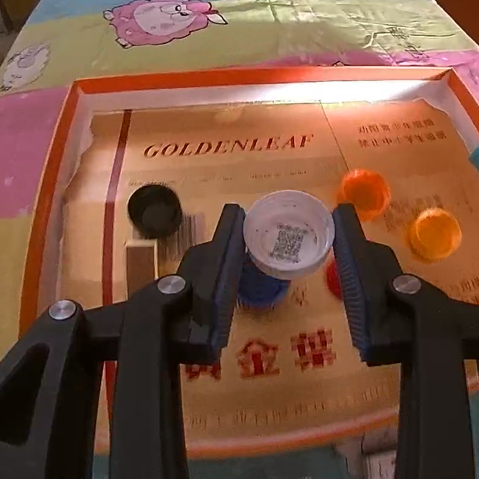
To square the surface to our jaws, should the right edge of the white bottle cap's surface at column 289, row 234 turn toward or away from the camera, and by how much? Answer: Turn it 5 degrees toward the camera
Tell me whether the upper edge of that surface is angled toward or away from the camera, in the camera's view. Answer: Away from the camera
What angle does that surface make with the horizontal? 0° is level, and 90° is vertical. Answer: 17 degrees
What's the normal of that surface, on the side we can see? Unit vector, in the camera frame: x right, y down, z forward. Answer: (-0.02, -0.16, -0.99)
